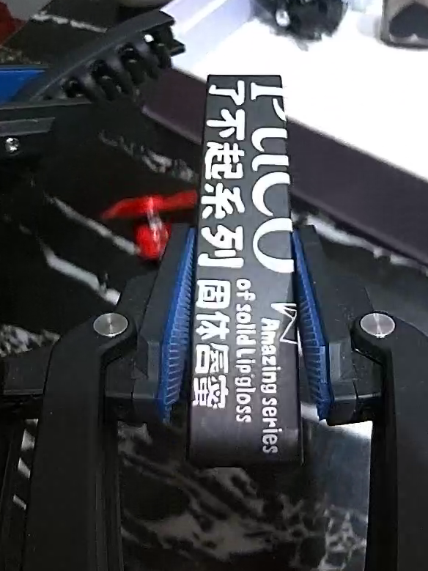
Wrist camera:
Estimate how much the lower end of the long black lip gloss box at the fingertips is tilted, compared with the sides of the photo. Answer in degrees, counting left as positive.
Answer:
1
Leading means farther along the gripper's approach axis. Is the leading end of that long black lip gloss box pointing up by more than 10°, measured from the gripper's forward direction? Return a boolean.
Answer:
True
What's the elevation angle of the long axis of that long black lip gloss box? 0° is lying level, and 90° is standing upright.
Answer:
1°
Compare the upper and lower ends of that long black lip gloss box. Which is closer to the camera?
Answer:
Lower
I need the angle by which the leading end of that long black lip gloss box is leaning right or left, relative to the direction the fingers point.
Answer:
1° right
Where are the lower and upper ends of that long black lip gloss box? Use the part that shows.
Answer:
[242, 466] and [247, 73]
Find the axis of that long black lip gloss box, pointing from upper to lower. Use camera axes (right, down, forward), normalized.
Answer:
[-0.05, 0.93, -0.36]
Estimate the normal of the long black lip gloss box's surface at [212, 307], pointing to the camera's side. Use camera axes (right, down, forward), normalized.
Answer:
[-0.03, -0.35, -0.94]
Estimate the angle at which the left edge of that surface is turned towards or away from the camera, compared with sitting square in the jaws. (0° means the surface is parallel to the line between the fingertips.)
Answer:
1° towards
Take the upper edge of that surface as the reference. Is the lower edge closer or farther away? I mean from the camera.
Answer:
Closer
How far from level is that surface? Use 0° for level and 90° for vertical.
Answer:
10°
